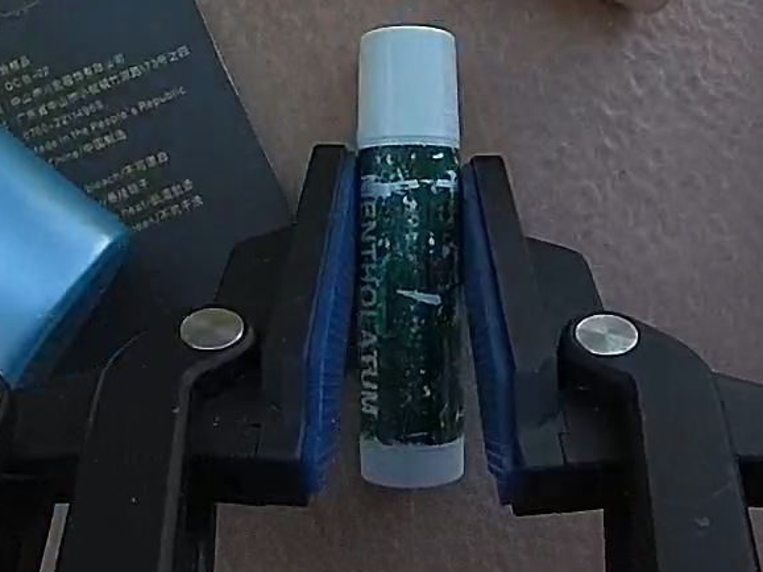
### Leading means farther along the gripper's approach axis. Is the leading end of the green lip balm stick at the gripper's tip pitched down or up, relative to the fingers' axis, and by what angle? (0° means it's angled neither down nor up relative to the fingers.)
55° up.

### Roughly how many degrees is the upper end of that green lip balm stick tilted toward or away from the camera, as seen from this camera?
1° toward.

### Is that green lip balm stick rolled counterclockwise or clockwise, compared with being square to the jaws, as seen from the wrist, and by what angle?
0°.

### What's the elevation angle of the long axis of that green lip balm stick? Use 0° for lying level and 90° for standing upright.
2°.

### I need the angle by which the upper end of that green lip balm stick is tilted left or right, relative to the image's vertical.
0°.

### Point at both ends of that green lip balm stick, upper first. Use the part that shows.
(410, 25) and (409, 489)

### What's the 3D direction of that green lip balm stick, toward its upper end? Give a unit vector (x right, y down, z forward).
(0.01, -1.00, -0.05)

